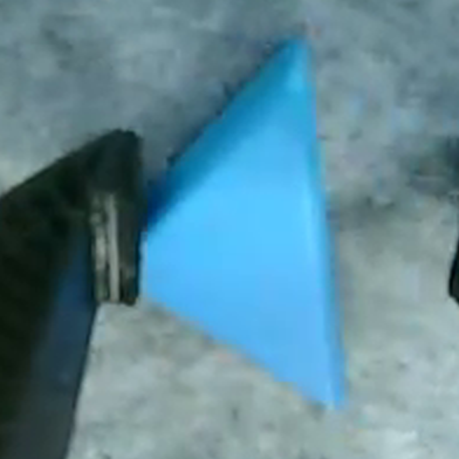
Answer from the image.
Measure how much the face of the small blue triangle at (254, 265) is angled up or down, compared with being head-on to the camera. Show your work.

Normal (right, down, forward): x=-0.05, y=0.66, z=-0.75
Result: 43° down.

